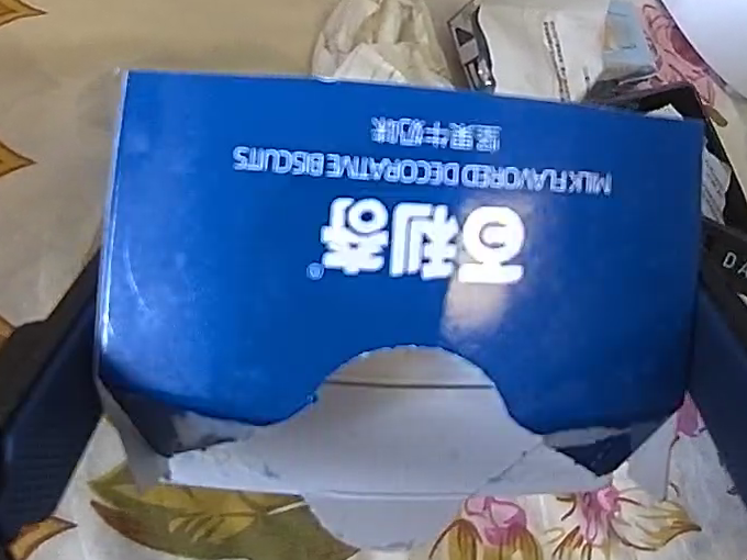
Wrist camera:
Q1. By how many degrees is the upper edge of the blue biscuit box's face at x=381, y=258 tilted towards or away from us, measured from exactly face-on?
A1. towards by 5 degrees

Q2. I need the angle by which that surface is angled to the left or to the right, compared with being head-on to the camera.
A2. right by 3 degrees

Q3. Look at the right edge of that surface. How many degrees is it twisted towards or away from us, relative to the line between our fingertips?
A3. away by 4 degrees

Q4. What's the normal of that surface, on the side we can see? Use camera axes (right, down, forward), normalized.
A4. [0.04, 0.11, -0.99]

